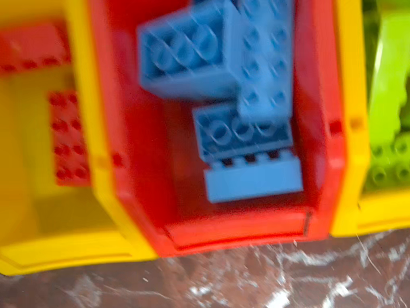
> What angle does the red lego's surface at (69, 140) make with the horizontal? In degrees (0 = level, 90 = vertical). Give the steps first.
Normal (right, down, forward): (-0.31, -0.18, -0.93)
Up: (-0.19, -0.17, -0.97)
Result: 7 degrees
